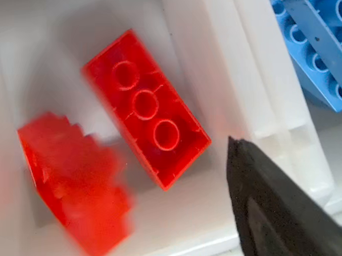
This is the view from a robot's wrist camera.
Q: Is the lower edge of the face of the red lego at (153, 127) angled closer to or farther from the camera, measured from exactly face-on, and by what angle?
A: 13 degrees farther from the camera
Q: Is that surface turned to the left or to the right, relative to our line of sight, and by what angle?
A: 8 degrees to the right
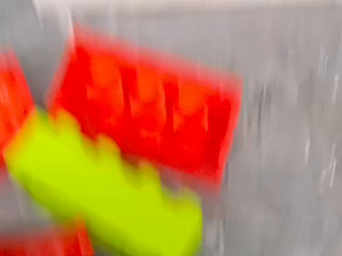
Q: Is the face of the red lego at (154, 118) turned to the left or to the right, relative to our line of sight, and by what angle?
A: 4 degrees to the left
